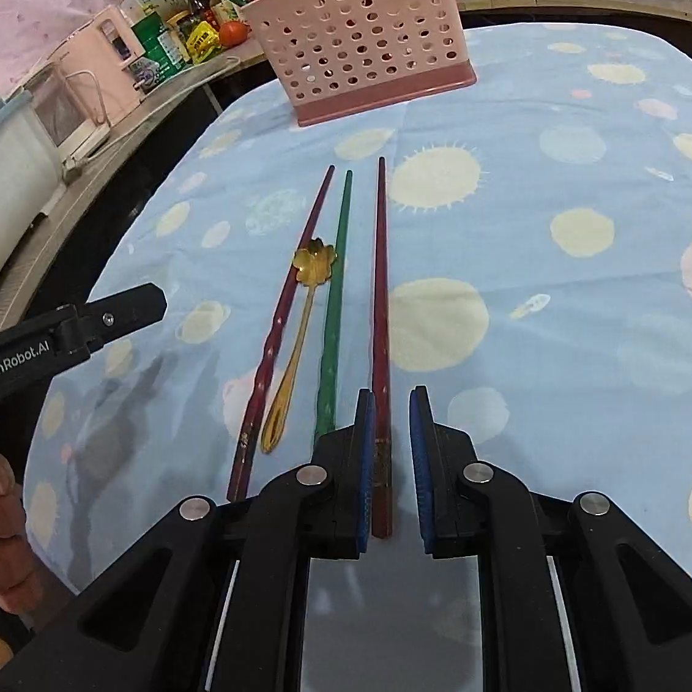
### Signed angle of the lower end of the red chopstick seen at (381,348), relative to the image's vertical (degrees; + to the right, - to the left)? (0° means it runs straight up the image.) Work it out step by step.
Ends: lower (384,538); upper (380,156)
Result: 1

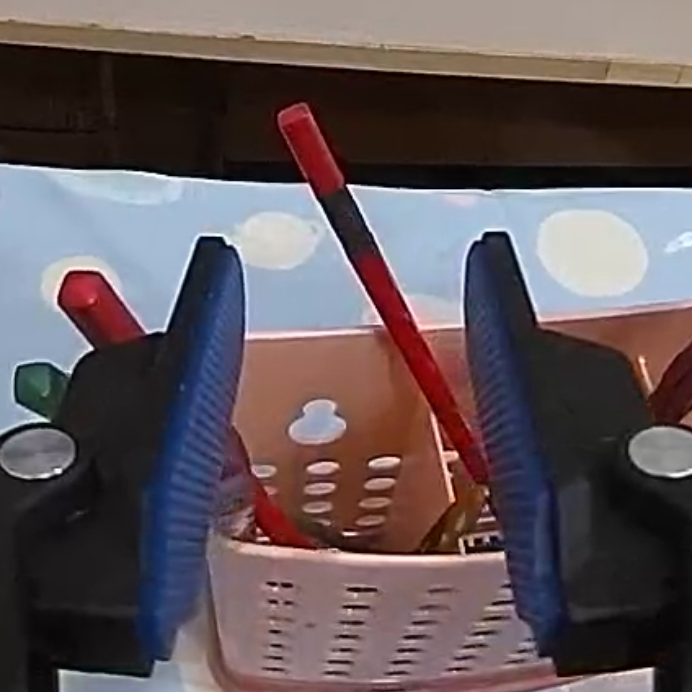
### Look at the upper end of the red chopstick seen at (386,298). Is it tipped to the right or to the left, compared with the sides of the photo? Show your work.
Ends: upper (289,107); lower (487,487)
Result: left

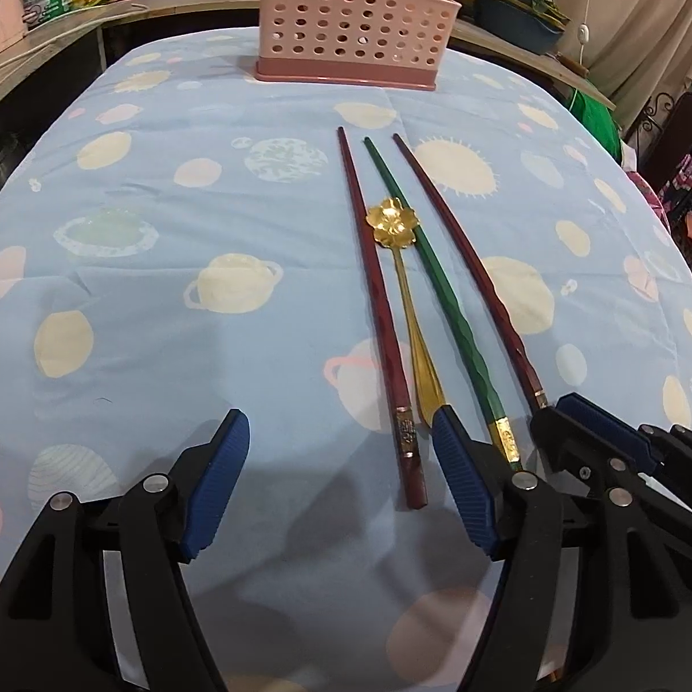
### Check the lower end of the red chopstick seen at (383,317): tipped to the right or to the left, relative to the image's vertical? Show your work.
Ends: lower (416,508); upper (339,127)
Result: right

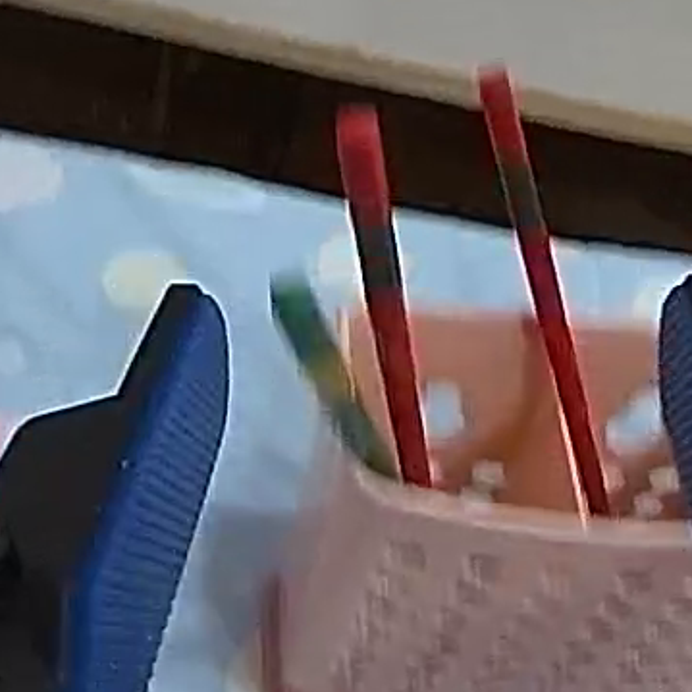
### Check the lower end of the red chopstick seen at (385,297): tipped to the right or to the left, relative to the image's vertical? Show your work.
Ends: lower (419,488); upper (352,105)
Result: right

